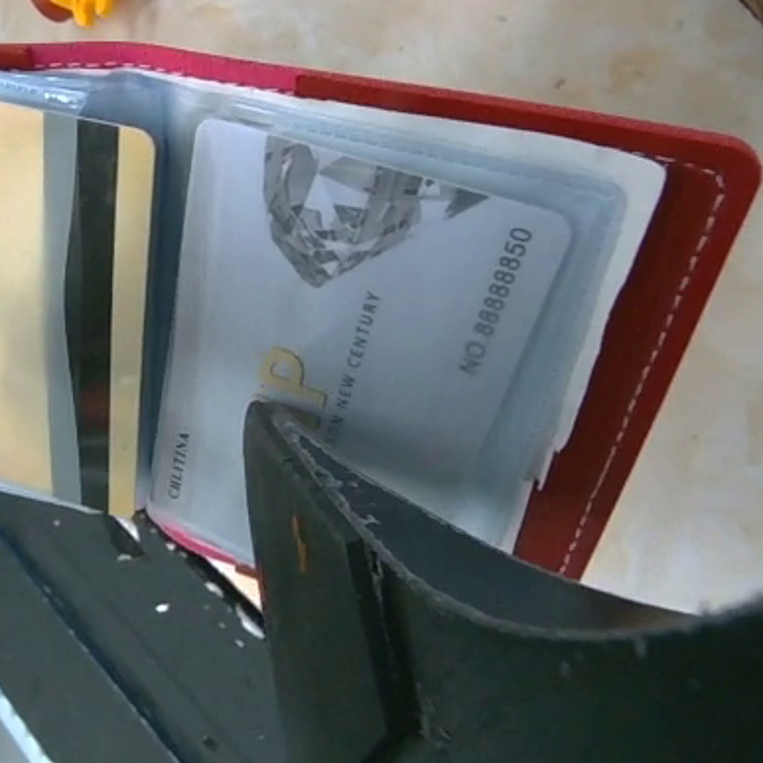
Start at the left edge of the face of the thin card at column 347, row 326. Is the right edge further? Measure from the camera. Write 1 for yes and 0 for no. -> 0
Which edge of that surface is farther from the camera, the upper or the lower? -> the lower edge
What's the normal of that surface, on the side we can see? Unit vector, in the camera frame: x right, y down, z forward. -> x=-0.26, y=0.46, z=-0.85
